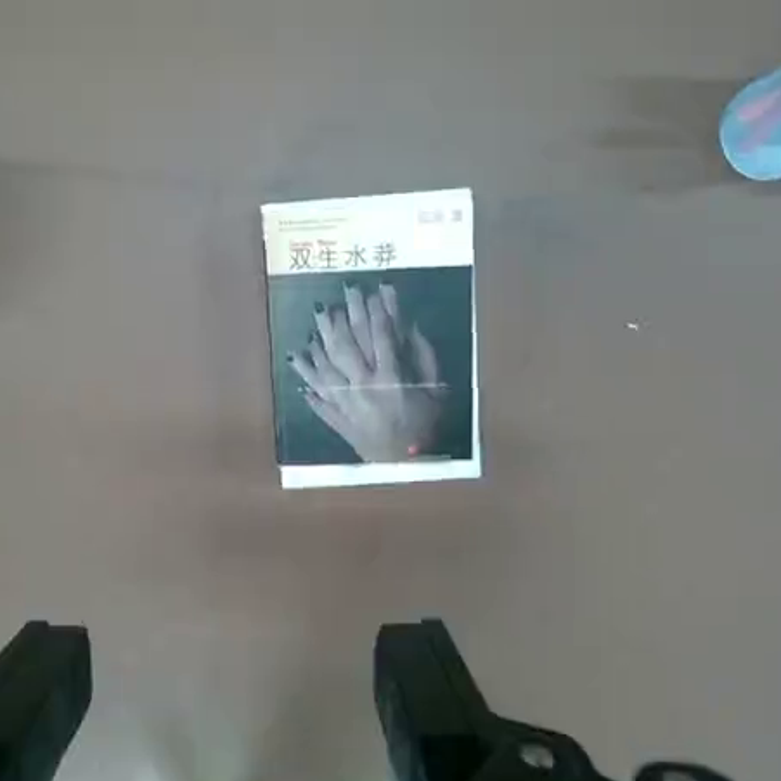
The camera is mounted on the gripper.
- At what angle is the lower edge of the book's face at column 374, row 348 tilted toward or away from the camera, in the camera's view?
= 5° away
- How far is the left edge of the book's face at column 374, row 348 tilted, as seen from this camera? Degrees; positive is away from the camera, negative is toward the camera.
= -4
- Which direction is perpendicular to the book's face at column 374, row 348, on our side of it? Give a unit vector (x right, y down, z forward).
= (0.08, 0.14, -0.99)
